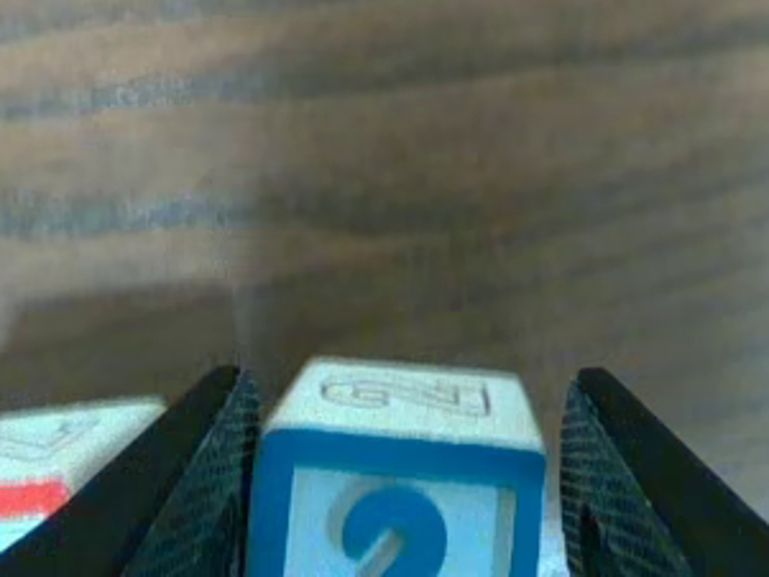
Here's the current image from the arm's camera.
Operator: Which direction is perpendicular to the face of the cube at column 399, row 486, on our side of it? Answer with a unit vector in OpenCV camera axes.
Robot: (-0.06, 0.25, -0.97)
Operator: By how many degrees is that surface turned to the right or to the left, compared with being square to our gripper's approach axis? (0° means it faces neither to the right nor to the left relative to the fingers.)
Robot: 3° left
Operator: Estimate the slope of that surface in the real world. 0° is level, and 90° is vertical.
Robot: 7°
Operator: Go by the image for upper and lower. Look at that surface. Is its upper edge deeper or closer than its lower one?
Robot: Closer
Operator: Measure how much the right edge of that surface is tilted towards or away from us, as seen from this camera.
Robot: 3° towards
